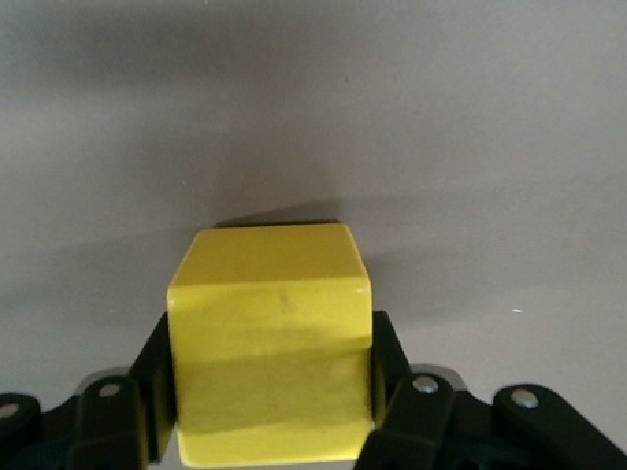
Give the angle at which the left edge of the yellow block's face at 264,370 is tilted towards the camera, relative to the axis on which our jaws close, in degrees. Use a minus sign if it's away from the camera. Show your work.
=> Normal (right, down, forward): [0.05, 0.26, -0.96]
Line between the fingertips: [1.00, -0.01, 0.01]
Result: 2
